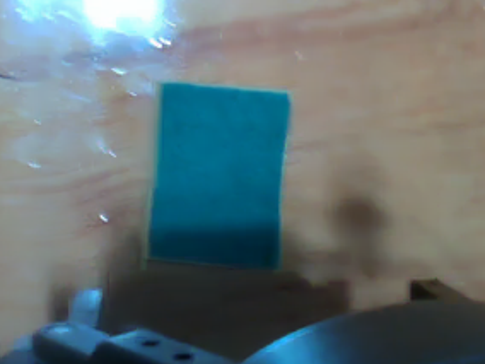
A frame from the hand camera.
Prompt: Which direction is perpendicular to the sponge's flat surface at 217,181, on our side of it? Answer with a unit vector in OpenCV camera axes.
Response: x=0.17, y=0.11, z=-0.98

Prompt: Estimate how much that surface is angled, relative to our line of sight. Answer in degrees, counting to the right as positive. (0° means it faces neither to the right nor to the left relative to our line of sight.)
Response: 8

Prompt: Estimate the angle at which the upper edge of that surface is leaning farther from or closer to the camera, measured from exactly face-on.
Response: 6° closer to the camera

